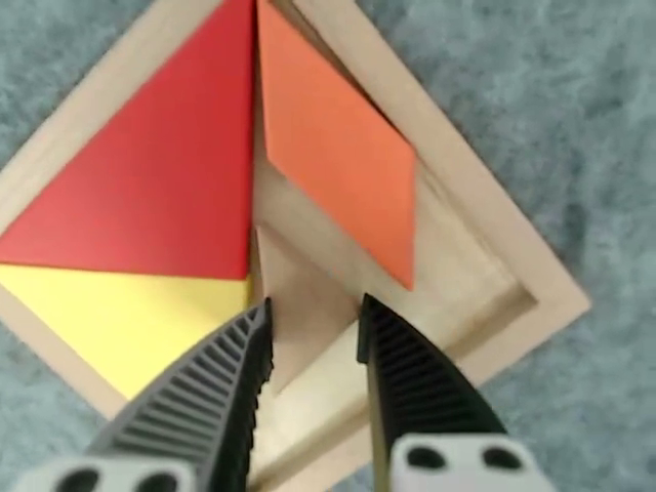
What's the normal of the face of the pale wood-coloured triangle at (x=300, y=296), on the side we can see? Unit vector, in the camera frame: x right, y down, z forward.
[0.11, 0.11, -0.99]

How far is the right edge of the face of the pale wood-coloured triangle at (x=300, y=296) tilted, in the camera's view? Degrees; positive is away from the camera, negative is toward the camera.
3

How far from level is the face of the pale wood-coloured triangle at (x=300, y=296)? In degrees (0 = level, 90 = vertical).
14°

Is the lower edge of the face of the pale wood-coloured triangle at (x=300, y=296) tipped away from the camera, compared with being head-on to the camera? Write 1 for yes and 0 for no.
1

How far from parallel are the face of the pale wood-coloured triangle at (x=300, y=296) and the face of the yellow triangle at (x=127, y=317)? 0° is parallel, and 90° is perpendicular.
13°

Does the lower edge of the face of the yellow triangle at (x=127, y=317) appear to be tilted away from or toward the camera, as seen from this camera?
away from the camera

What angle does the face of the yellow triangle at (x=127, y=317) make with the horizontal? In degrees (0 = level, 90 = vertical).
1°

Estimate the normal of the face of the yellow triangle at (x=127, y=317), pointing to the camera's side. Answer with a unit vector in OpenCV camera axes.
[-0.05, 0.27, -0.96]

